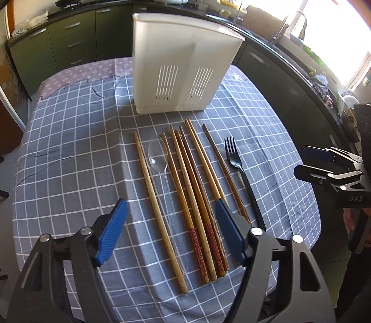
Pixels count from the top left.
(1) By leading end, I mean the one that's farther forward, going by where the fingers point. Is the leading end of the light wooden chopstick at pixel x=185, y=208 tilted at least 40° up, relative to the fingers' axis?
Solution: yes
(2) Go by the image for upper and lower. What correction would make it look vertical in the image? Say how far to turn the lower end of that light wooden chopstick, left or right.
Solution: turn it 17° left
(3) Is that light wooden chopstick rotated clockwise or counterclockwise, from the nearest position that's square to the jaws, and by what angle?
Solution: 19° counterclockwise
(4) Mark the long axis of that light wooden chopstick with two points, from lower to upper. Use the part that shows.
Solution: x=207, y=283 and x=162, y=132
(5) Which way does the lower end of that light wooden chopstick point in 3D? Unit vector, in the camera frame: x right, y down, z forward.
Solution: (0.30, 0.88, -0.37)
